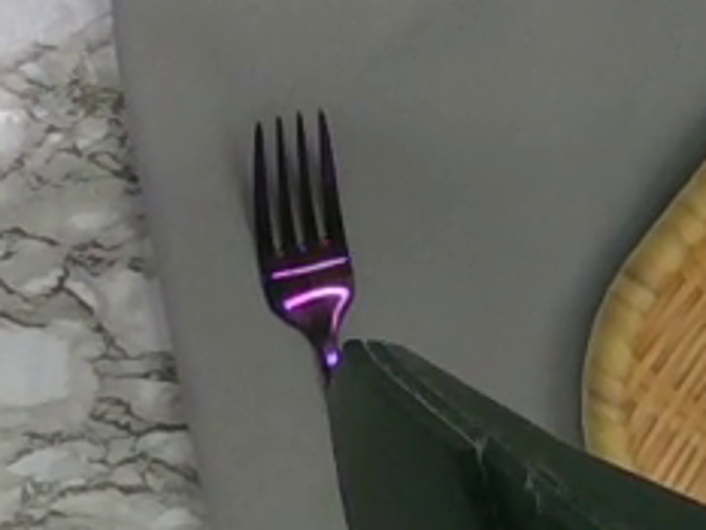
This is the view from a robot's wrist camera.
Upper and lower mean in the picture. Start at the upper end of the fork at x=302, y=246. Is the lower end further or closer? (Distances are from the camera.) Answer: further
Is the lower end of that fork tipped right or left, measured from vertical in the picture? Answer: right
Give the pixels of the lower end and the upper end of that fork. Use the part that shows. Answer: x=327, y=374 and x=278, y=119
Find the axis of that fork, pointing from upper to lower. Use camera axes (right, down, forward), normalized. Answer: [0.17, 0.96, 0.20]
